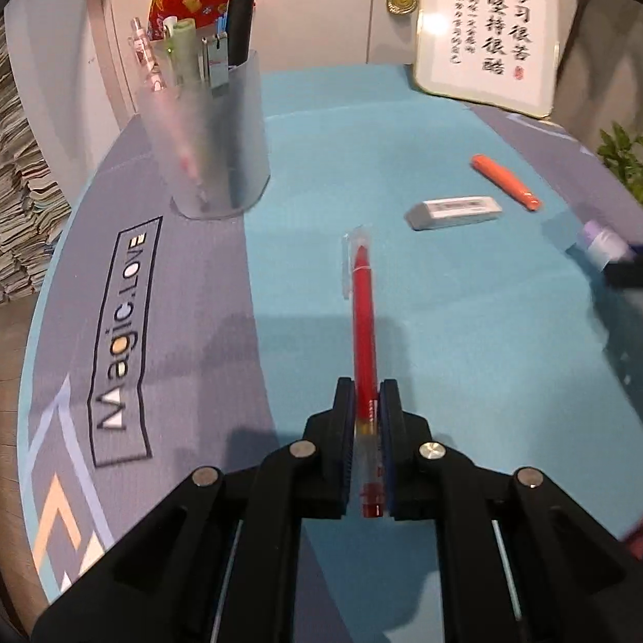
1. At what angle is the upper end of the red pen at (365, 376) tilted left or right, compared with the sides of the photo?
left by 2 deg
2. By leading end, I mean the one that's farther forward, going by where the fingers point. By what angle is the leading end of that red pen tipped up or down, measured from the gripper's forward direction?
up by 42 deg
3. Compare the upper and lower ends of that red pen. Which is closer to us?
lower
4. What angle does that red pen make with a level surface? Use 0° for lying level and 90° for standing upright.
1 deg
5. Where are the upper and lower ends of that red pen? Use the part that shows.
(360, 233) and (372, 517)
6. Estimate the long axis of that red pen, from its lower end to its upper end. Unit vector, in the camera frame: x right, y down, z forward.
(0.04, -0.86, 0.51)
